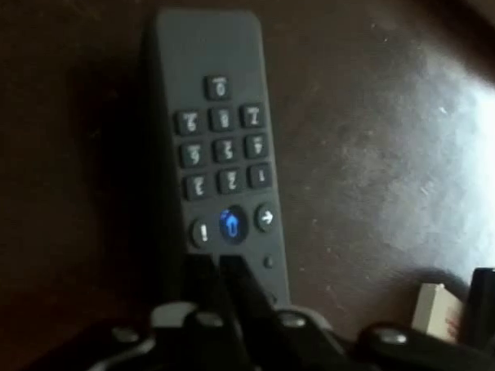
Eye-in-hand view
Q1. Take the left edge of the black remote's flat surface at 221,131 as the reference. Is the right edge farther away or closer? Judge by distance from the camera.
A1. Farther away.

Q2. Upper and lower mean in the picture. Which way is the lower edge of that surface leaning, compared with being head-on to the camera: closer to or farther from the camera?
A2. Closer.

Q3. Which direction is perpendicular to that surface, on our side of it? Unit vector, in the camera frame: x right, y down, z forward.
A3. [0.59, -0.11, -0.80]

